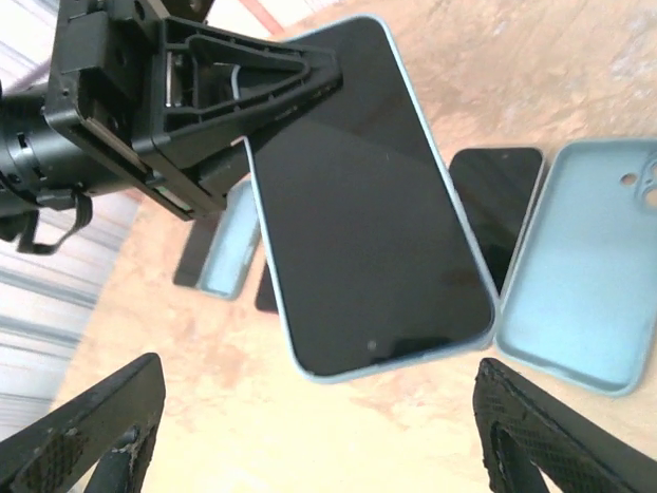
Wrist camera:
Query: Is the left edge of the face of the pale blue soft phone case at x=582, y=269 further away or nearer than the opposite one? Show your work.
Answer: Normal (right, down, forward): (-0.63, -0.38, -0.68)
Result: Further away
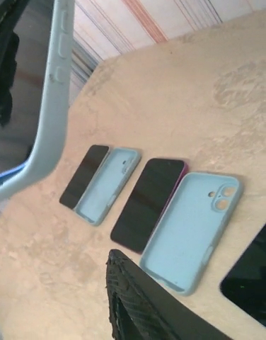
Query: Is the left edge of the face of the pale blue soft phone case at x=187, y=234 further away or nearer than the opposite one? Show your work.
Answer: Normal (right, down, forward): (-0.57, -0.52, -0.64)
Result: Further away
